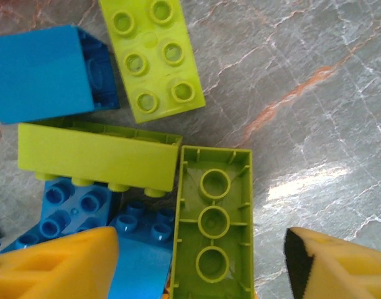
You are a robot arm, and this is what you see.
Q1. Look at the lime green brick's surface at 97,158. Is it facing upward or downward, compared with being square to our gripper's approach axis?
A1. Up

